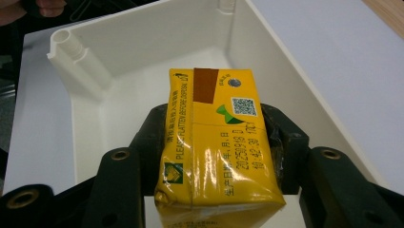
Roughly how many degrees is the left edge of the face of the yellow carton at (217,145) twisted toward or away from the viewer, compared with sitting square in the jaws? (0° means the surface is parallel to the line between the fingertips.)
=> 1° toward
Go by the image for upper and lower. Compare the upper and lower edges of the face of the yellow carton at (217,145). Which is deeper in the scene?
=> upper
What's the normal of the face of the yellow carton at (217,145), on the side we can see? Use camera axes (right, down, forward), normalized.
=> [0.02, -0.53, -0.85]
